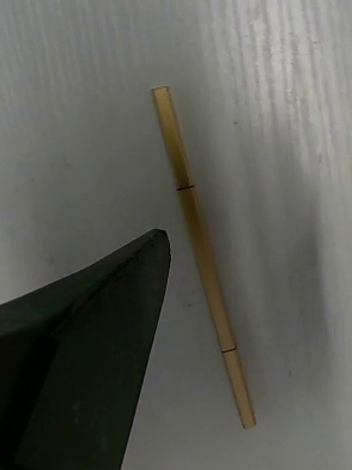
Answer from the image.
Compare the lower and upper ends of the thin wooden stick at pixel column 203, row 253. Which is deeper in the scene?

Lower.

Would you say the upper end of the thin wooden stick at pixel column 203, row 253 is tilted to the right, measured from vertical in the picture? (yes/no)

No.

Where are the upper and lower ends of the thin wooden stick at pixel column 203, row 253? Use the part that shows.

column 159, row 87 and column 250, row 427

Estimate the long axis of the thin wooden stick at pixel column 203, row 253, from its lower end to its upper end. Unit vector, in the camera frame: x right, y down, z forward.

(-0.26, -0.94, -0.23)

